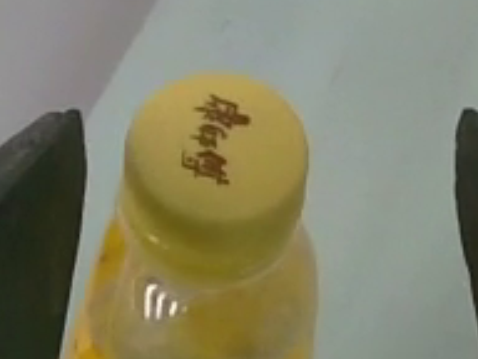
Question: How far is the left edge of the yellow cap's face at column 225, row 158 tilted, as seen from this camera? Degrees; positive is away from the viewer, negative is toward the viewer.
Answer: -5

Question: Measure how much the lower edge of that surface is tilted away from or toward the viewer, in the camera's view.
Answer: 17° toward the viewer

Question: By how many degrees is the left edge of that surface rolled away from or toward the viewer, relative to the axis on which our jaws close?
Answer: 8° toward the viewer

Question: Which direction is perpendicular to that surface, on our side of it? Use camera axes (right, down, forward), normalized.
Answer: x=0.09, y=-0.26, z=-0.96

